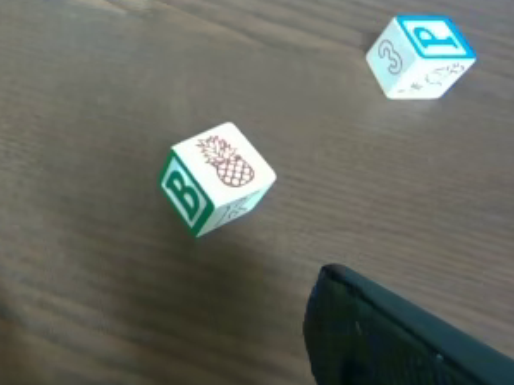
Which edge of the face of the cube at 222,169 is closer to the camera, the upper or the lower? The lower edge
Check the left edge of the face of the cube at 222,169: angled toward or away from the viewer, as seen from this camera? Toward the viewer
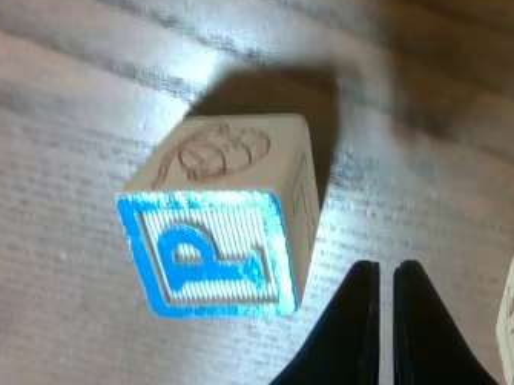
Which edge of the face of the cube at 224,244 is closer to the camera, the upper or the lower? The upper edge
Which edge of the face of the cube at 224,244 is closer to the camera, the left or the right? The right edge
